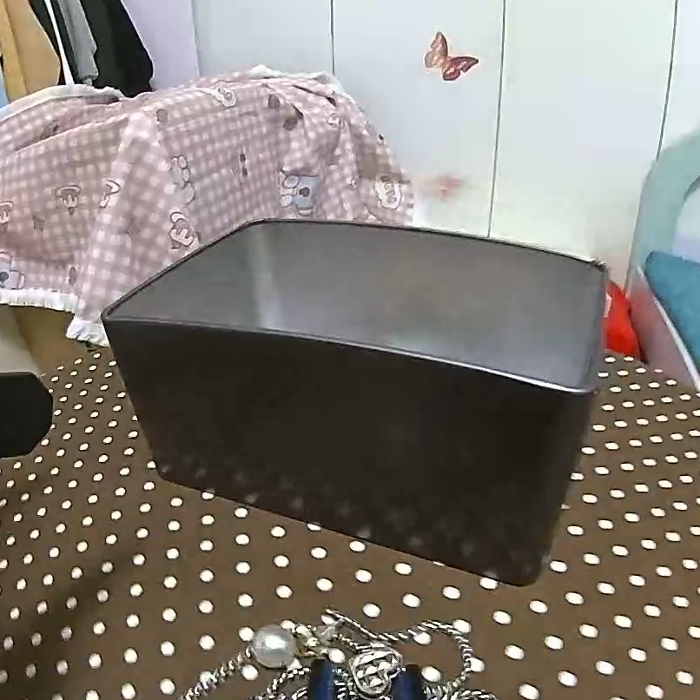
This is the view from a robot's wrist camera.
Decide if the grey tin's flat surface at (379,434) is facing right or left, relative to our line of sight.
left
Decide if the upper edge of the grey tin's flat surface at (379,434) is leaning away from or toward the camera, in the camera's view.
toward the camera
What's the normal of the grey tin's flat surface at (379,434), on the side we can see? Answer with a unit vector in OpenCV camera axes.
(-0.41, 0.47, -0.78)
